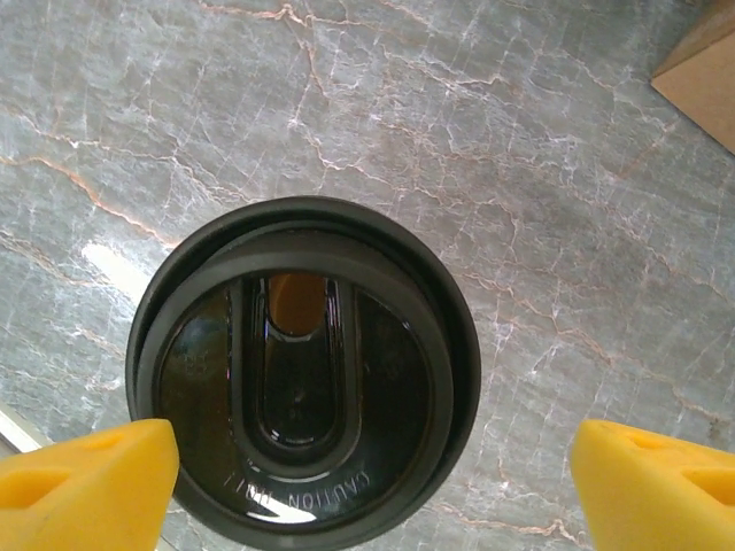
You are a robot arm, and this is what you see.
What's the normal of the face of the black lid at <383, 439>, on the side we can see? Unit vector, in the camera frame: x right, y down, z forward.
[-0.03, 0.05, -1.00]
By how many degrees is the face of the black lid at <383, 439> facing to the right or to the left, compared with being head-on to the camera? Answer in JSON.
{"direction": "none", "degrees": 0}
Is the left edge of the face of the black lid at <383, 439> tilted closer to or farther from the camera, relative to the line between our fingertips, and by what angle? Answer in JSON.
{"direction": "farther", "degrees": 1}
